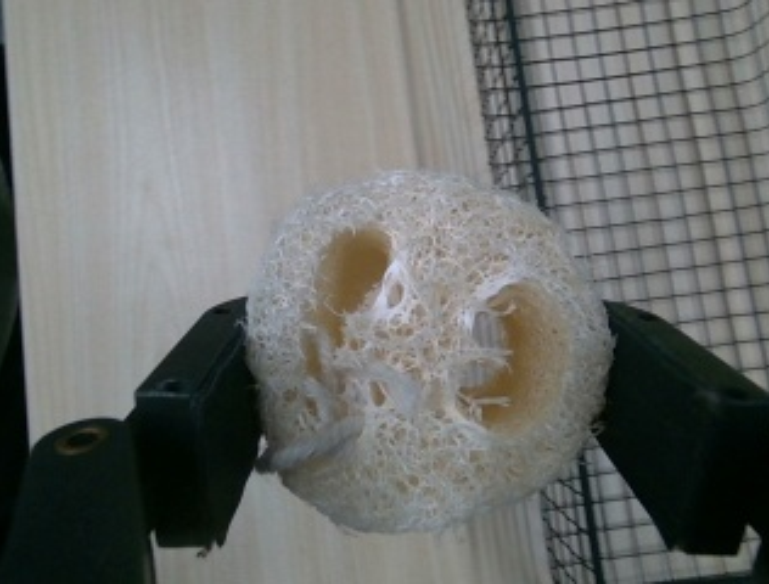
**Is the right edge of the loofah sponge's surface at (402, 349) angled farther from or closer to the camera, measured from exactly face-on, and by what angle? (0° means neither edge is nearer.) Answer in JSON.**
{"direction": "farther", "degrees": 4}

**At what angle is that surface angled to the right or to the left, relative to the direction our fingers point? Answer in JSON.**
{"direction": "right", "degrees": 1}

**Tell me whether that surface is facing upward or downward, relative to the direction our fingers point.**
Up

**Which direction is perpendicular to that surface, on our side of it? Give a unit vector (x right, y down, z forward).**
x=0.04, y=-0.16, z=-0.99

